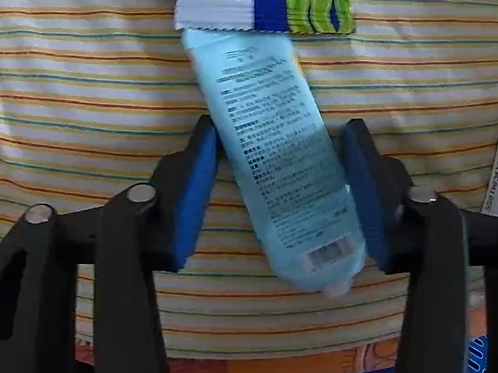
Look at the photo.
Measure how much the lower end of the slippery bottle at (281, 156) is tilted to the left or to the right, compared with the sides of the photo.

22° right

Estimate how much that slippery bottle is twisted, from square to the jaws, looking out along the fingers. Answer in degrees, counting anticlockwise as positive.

26

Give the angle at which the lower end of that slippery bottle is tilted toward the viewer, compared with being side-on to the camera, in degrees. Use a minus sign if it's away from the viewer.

-1

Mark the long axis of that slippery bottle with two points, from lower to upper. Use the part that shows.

(340, 294) and (226, 14)

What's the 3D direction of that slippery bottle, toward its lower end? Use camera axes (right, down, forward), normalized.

x=0.36, y=0.93, z=0.06

